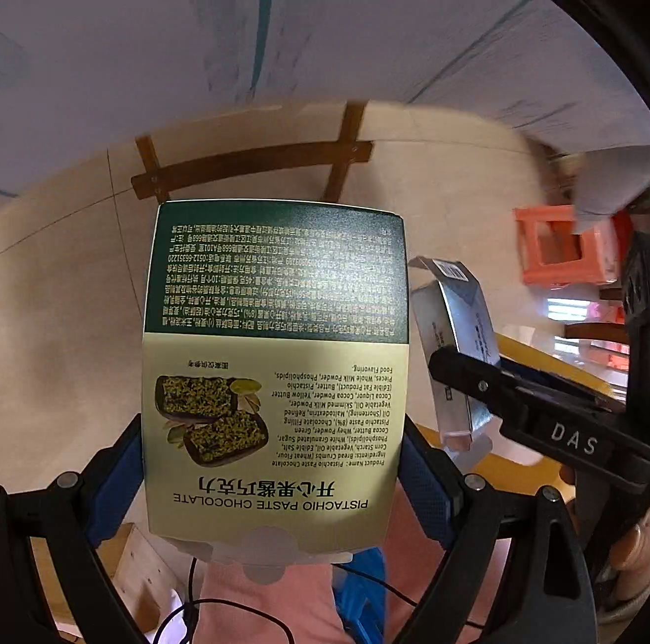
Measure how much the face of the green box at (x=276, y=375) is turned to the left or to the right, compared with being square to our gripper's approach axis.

1° right

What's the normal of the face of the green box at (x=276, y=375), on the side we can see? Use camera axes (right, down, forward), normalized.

(0.21, -0.12, -0.97)

